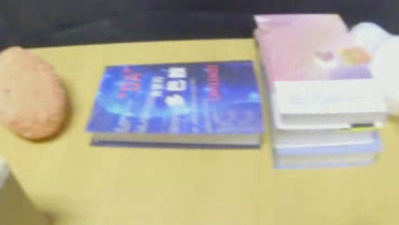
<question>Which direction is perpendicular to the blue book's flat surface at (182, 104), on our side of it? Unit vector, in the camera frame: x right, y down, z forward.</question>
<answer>(-0.04, -0.68, -0.73)</answer>
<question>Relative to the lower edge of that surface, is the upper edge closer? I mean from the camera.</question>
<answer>No.</answer>
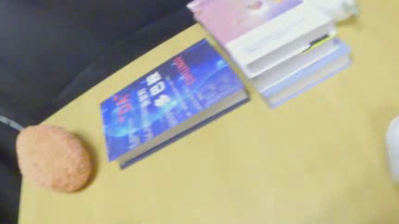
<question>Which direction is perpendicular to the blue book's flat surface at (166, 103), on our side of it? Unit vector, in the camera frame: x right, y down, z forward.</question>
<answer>(-0.41, -0.53, -0.74)</answer>
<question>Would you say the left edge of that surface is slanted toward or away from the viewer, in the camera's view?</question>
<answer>Away from the viewer.</answer>
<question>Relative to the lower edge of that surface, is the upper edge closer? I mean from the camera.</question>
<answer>No.</answer>
